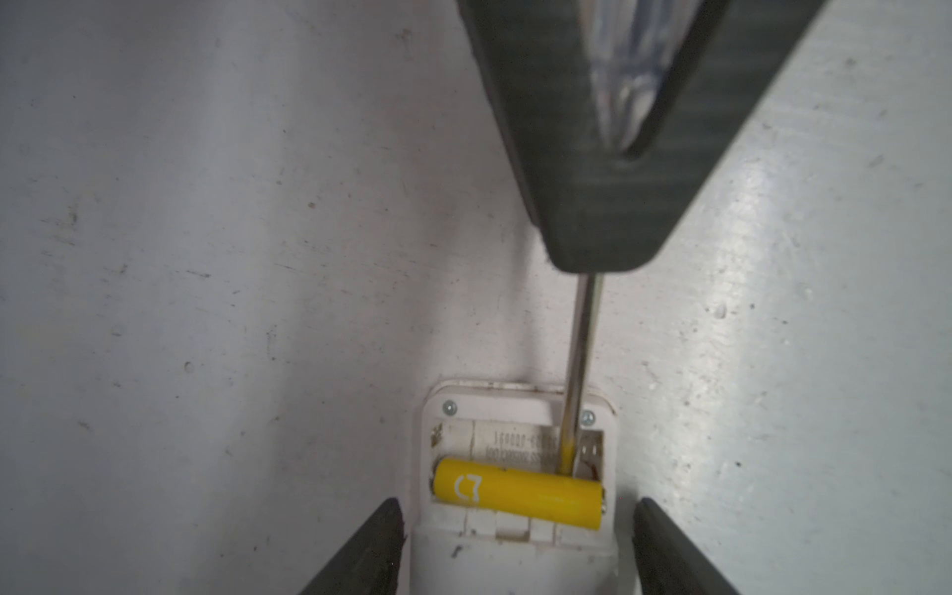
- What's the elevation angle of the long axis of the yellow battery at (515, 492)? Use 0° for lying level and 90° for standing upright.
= 5°
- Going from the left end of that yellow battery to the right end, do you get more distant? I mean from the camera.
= no
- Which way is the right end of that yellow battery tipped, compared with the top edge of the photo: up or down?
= down
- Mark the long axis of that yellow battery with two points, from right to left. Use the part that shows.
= (602, 508) and (433, 477)
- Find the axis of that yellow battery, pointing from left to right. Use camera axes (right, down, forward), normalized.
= (0.95, 0.05, -0.30)
